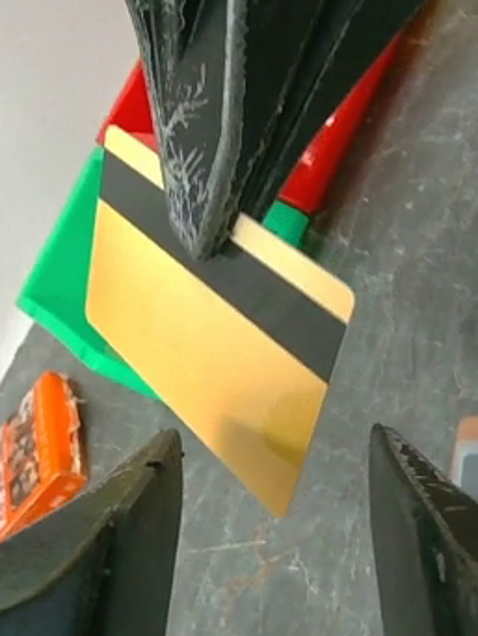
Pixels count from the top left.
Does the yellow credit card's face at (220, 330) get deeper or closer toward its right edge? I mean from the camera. Closer.
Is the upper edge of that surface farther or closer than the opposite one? Closer.
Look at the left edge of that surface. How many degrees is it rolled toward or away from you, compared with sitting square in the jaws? 48 degrees away.
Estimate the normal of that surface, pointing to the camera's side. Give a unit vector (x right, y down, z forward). [-0.78, 0.12, -0.62]
